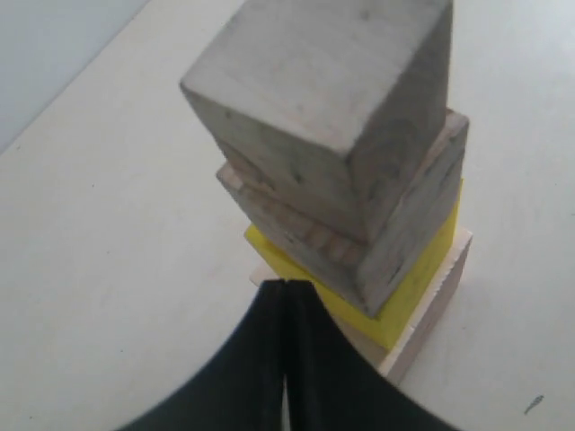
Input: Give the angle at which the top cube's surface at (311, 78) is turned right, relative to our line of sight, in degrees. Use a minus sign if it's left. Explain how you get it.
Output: Normal (right, down, forward): [-0.22, -0.42, -0.88]
Result: -14
